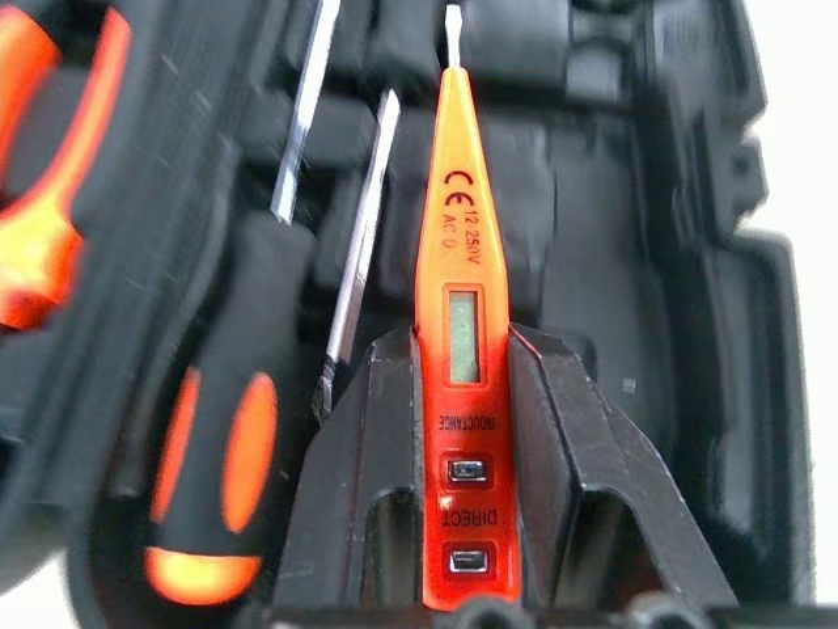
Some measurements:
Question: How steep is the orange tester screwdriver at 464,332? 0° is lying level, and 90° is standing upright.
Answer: 7°.

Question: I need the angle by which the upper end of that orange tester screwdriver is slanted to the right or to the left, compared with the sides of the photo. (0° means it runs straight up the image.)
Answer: To the left by 2°.

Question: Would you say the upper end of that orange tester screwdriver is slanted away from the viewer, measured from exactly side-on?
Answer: Yes.

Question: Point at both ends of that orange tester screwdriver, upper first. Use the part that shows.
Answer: 455,63 and 472,609

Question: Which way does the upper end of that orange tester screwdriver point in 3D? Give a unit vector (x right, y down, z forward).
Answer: [-0.01, -0.97, 0.23]

